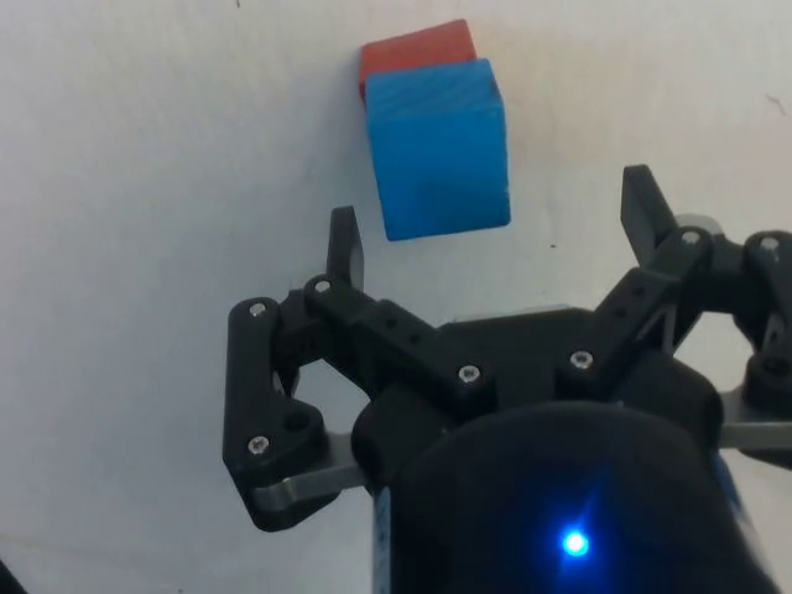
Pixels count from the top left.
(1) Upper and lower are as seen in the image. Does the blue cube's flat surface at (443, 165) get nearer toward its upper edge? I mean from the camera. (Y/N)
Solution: Y
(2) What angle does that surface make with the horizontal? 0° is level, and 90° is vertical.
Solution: 3 degrees
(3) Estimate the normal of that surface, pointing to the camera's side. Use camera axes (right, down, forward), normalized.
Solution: (-0.04, 0.59, -0.81)
